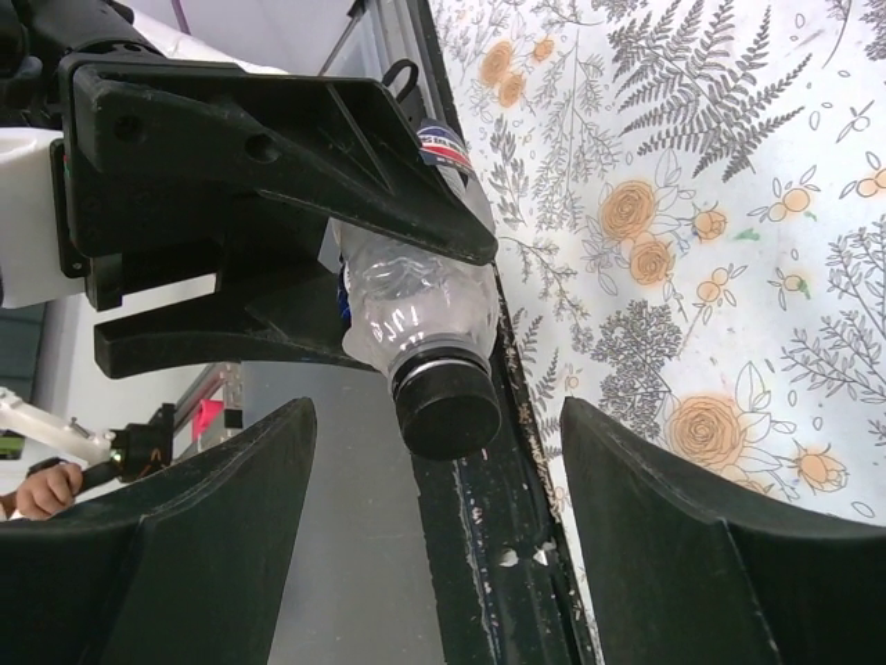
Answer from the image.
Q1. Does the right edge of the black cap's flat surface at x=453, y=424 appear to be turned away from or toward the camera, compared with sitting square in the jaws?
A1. away

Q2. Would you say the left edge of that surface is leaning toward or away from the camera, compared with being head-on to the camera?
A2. toward

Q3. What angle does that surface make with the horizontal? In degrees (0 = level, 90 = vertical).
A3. 70°

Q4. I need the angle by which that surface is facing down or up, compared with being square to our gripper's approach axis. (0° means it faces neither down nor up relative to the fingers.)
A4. 18° up

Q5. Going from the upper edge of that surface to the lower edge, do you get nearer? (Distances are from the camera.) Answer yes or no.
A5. no

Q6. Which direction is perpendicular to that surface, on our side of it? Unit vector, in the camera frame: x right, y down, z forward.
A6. x=0.15, y=0.51, z=-0.84

